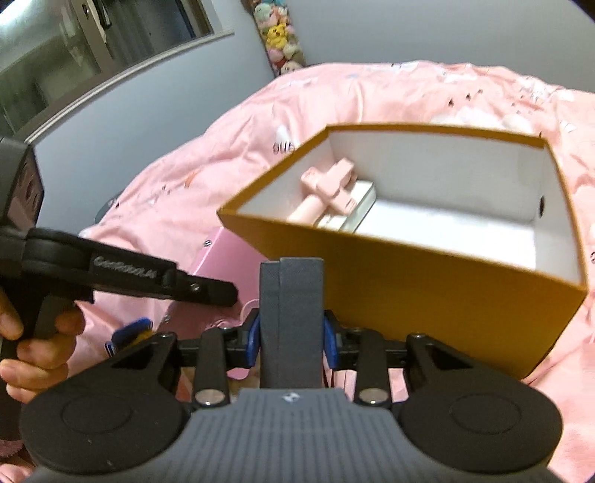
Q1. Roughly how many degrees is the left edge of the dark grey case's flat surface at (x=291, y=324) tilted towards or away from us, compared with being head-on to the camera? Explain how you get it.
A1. Normal (right, down, forward): (0.01, -0.25, -0.97)
Result: away by 1°

